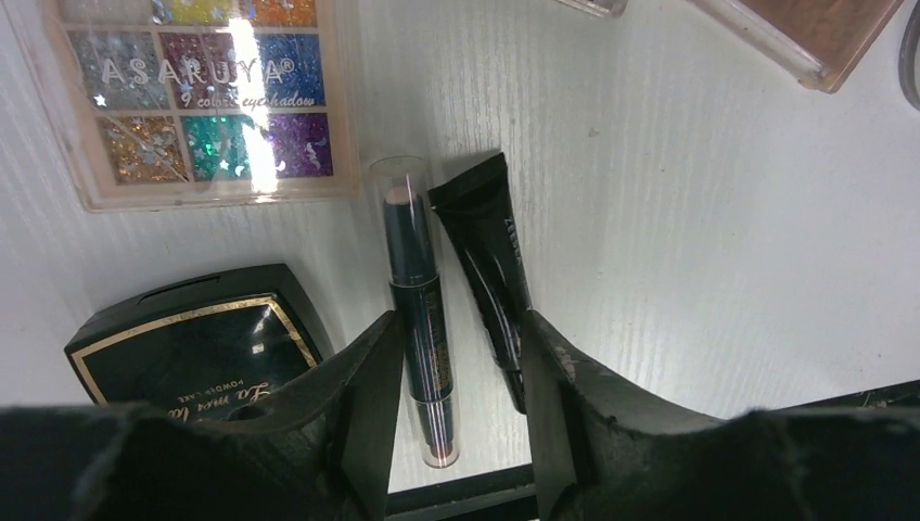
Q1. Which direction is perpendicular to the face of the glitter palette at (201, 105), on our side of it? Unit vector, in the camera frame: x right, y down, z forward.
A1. (0.16, 0.44, -0.88)

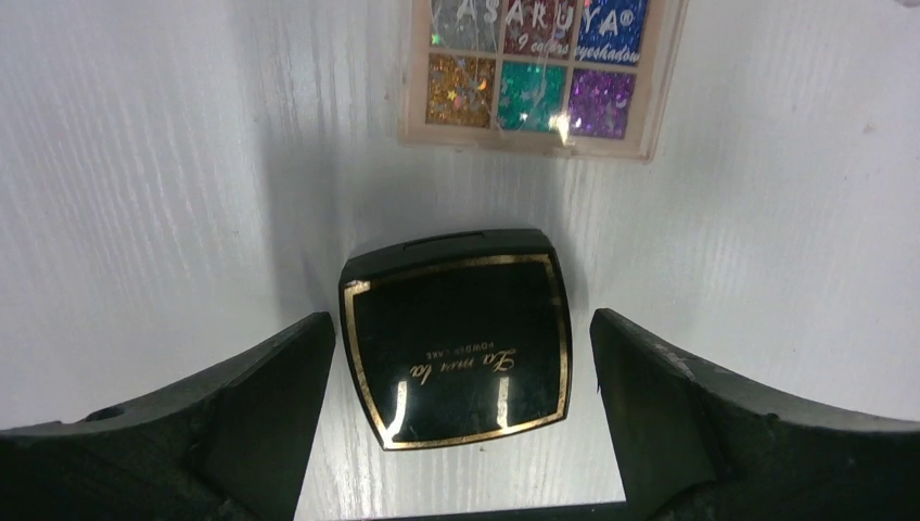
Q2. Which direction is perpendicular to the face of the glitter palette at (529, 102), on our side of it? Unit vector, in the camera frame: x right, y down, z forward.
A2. (0.09, 0.32, -0.94)

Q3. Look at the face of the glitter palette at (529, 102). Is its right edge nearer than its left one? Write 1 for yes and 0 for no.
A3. 0

